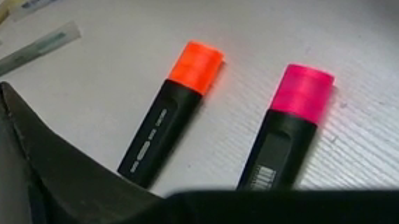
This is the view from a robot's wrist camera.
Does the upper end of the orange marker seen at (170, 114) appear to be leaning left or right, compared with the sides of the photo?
right

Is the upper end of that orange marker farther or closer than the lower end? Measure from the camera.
farther

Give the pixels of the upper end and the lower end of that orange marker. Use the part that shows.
(209, 46) and (131, 181)

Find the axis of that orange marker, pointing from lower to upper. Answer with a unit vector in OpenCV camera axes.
[0.47, -0.86, 0.19]

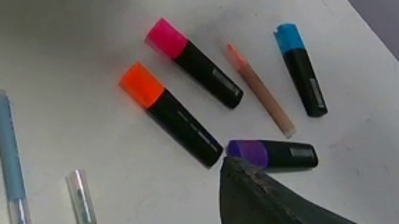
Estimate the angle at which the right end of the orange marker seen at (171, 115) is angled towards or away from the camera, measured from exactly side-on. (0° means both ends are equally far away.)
away by 11 degrees

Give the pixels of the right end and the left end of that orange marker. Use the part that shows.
(218, 159) and (126, 73)

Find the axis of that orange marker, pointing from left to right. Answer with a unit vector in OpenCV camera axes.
[0.71, 0.67, 0.22]

